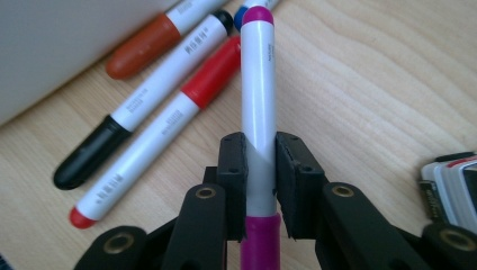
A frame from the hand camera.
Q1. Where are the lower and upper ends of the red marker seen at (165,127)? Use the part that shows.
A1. (75,226) and (243,42)

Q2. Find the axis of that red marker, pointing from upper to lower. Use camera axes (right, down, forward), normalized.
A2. (-0.66, 0.75, -0.08)

